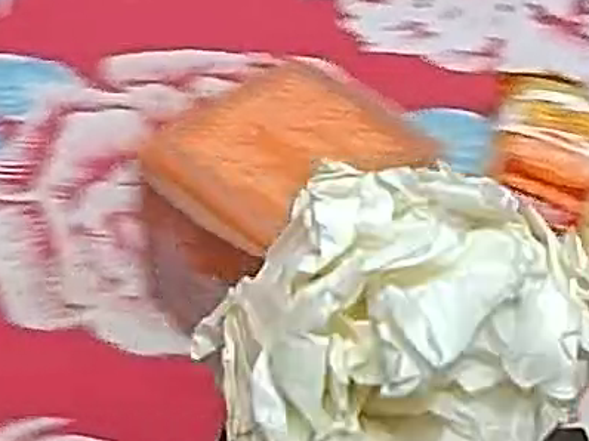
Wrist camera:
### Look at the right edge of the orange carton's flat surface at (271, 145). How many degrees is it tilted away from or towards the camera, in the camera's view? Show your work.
Normal (right, down, forward): (0.07, -0.68, -0.73)
Result: away by 5°

